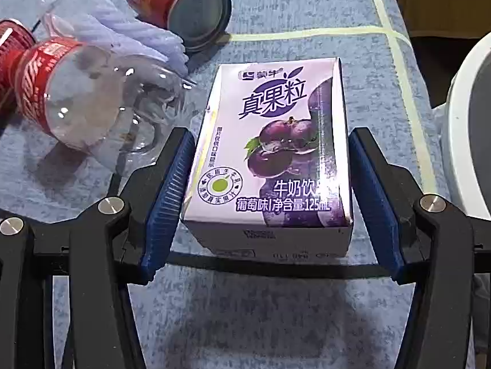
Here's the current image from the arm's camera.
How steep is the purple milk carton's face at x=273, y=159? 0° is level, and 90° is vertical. 4 degrees
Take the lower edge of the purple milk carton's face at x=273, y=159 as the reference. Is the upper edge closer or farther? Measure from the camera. farther
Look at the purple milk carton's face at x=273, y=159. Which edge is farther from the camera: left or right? left
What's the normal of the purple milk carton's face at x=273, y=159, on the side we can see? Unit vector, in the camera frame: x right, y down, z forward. x=-0.19, y=-0.49, z=-0.85
